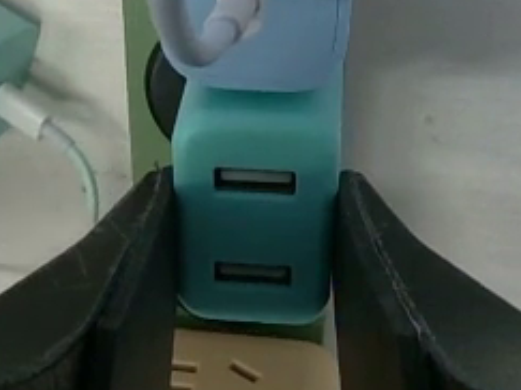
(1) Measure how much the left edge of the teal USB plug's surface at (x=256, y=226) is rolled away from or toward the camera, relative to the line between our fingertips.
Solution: 3° away from the camera
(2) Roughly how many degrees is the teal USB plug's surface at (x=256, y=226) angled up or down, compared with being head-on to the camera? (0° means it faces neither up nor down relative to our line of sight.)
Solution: 32° down
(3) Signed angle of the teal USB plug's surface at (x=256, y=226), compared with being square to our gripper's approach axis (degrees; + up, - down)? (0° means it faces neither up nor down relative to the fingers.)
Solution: 28
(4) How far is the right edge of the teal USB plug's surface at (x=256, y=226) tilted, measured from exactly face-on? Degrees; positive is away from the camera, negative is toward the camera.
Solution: -4
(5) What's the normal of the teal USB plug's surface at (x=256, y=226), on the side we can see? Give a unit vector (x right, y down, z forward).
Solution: (-0.06, 0.49, -0.87)
